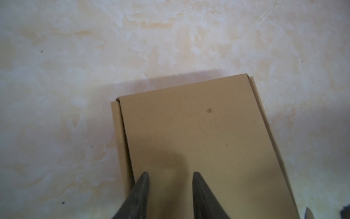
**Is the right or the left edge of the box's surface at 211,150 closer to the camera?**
Left

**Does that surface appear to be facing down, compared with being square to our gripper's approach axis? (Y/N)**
N

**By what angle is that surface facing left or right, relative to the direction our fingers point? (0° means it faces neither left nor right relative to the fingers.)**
13° right

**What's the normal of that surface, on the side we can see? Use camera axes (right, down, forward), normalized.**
(0.23, -0.20, -0.95)

